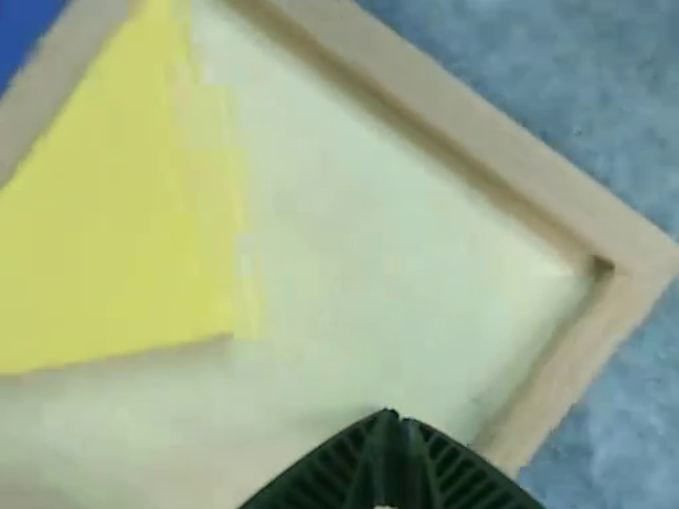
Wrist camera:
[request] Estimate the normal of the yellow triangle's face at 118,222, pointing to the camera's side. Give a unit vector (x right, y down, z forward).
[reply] x=-0.08, y=-0.02, z=-1.00
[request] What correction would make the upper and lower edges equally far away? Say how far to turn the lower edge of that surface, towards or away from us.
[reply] Turn it 3° away from us
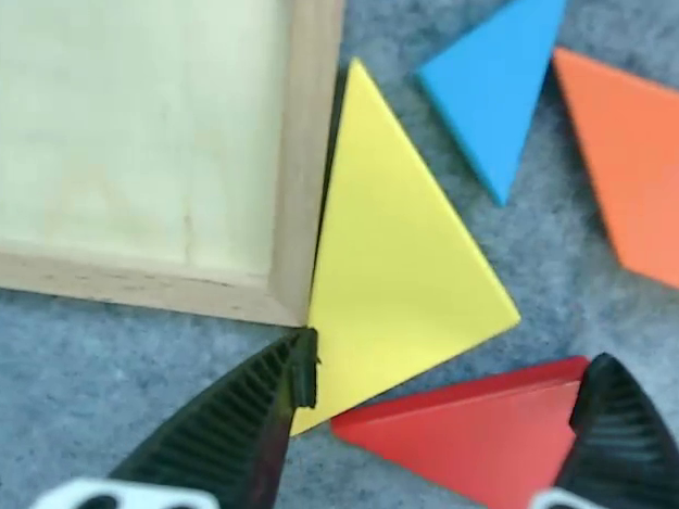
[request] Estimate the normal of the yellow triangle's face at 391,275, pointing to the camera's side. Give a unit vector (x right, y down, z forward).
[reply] x=-0.19, y=0.37, z=-0.91
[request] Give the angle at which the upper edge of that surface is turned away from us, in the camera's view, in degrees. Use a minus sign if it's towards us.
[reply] -24
